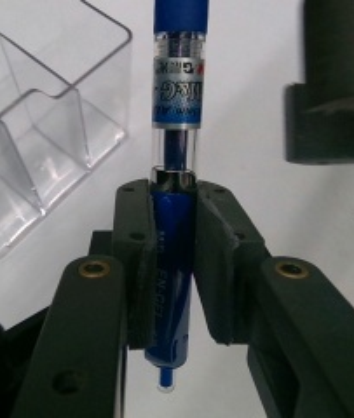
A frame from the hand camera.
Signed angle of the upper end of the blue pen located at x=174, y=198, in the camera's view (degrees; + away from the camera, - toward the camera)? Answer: -9
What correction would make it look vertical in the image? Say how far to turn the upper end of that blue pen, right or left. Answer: Turn it left by 1 degree.
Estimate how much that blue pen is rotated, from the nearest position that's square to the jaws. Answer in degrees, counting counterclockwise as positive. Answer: -1
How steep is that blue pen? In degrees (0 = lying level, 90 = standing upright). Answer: 33 degrees.
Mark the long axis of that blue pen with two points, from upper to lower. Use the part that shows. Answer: x=178, y=0 and x=169, y=391
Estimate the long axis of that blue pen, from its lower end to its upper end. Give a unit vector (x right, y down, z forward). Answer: [0.02, -0.99, -0.15]
